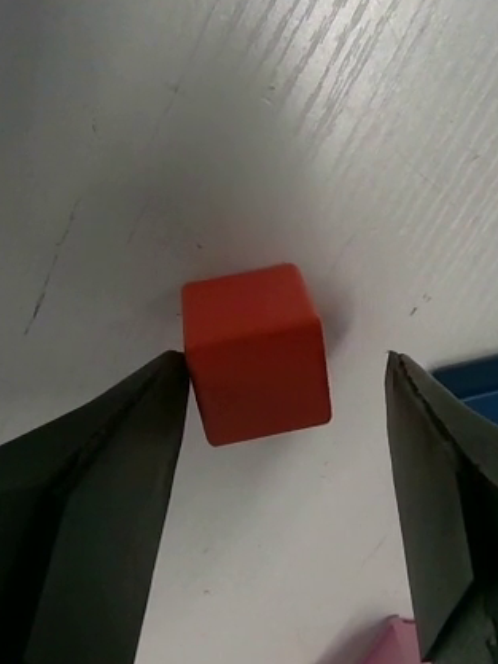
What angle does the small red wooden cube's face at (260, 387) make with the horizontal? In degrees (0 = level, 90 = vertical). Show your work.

Normal (right, down, forward): [0.11, 0.51, -0.86]
Up: [0.12, 0.51, -0.85]
Result: 1°

